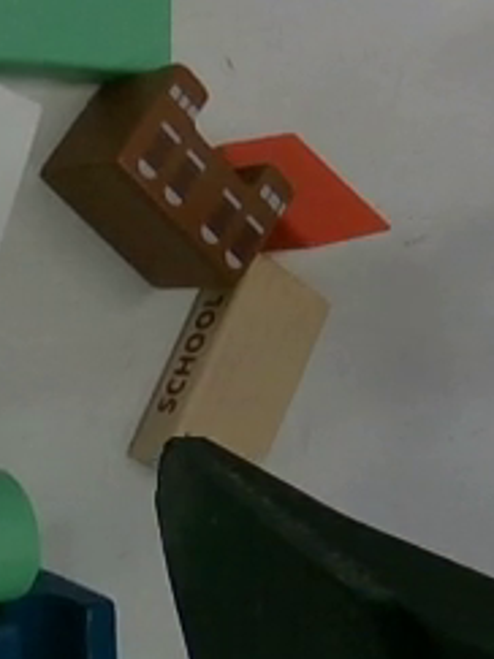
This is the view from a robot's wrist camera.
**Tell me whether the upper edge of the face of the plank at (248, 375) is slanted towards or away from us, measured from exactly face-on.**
towards us

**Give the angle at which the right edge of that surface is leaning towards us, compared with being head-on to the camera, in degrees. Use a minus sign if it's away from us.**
-52

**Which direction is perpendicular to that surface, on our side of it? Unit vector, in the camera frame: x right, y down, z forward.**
(0.76, 0.20, -0.62)

